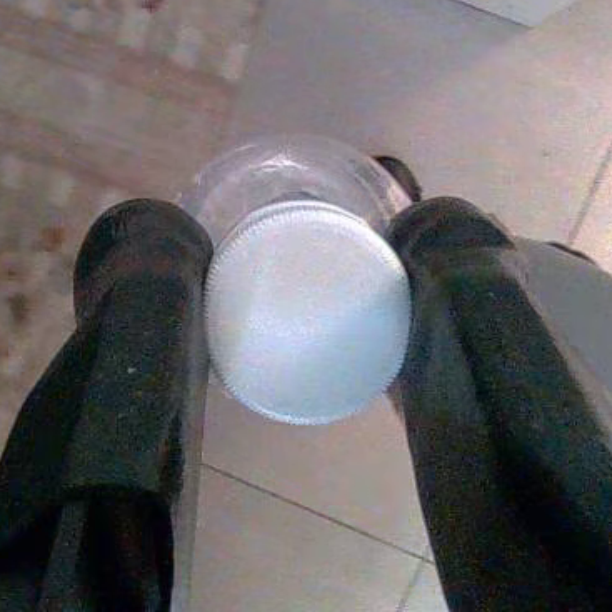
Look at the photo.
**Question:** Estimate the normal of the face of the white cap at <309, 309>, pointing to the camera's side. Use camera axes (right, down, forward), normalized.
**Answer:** (0.06, 0.22, -0.97)

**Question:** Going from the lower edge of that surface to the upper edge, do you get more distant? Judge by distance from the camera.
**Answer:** nope

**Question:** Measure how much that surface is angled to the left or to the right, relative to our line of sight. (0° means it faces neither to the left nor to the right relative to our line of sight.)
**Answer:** to the right by 4 degrees

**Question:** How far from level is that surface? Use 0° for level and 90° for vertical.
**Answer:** 5 degrees

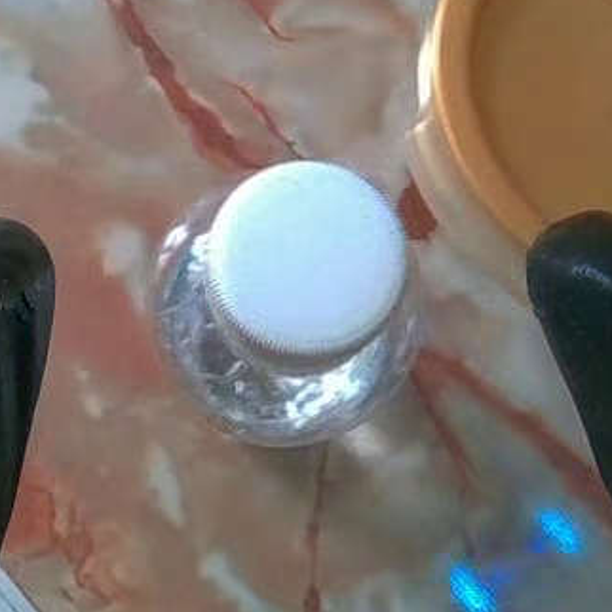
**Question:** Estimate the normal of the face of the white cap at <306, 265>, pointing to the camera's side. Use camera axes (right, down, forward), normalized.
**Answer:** (0.05, -0.20, -0.98)

